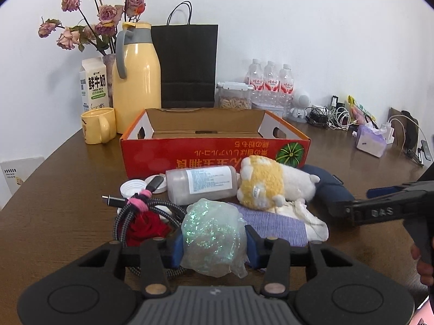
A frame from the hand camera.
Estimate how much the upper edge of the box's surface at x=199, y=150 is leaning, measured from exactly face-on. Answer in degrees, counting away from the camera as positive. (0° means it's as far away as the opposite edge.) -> -25
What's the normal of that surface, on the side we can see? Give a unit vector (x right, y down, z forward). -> [0.16, 0.48, -0.86]
